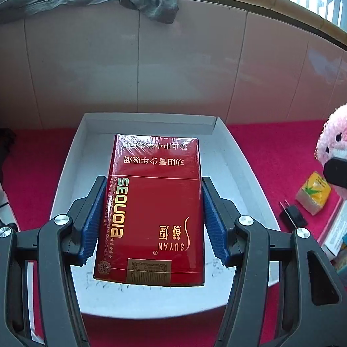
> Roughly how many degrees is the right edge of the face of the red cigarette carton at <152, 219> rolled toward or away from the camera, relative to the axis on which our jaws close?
Away by 1 degree.
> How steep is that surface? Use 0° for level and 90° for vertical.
17 degrees.
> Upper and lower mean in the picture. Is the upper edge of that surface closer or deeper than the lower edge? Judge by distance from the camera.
Deeper.
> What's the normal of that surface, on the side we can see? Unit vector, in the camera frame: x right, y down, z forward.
[0.11, -0.43, -0.89]
